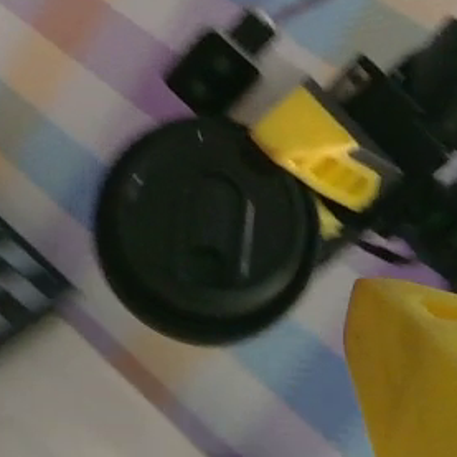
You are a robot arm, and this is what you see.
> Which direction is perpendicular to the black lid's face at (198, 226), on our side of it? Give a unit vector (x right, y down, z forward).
x=0.11, y=-0.23, z=-0.97
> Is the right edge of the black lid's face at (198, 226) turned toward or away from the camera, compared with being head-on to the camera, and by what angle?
4° away
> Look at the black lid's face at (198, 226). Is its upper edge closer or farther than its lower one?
farther
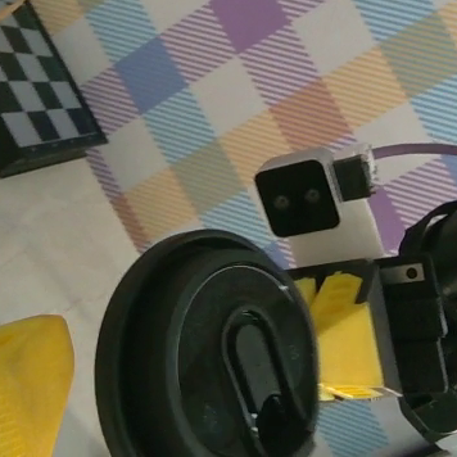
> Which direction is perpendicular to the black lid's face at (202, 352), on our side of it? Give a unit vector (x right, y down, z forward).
x=0.69, y=-0.23, z=-0.68
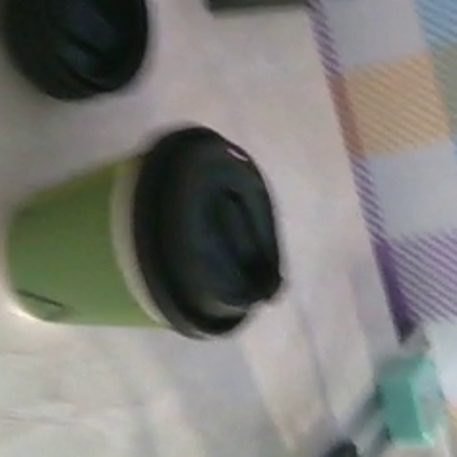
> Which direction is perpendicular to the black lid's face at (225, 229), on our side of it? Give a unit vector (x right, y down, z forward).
x=0.74, y=-0.16, z=-0.65
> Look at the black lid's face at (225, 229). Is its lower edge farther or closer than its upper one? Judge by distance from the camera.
closer
